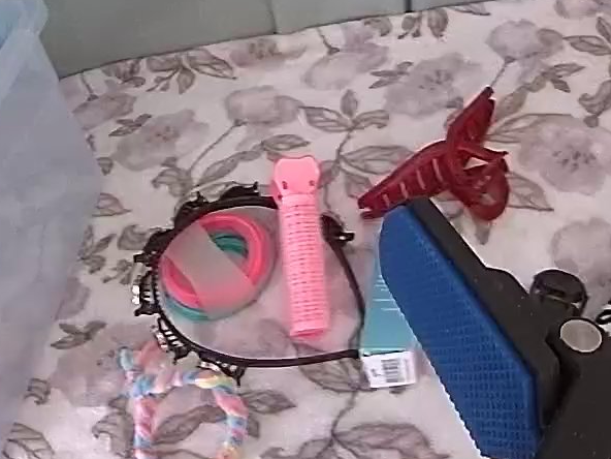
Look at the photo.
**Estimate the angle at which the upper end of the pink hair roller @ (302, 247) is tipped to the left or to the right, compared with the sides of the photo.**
6 deg left

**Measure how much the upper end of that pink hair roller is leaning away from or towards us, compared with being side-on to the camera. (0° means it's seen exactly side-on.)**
19 deg away

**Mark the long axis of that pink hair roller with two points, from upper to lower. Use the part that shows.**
(291, 156) and (310, 337)

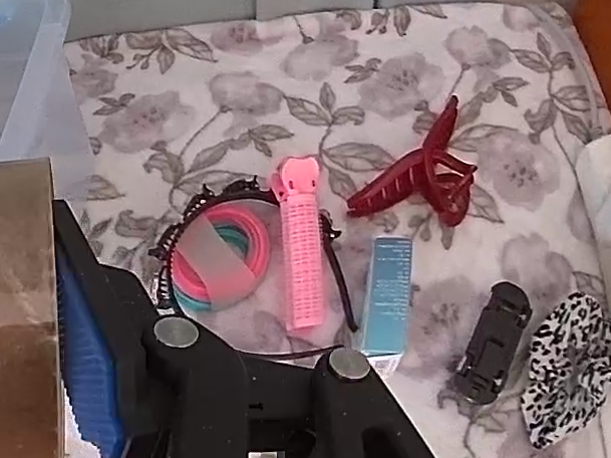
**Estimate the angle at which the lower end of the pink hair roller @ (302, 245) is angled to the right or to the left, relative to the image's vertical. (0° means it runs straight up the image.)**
5 deg right

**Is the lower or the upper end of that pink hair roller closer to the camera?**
Lower

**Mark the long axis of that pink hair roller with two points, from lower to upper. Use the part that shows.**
(307, 334) and (291, 157)

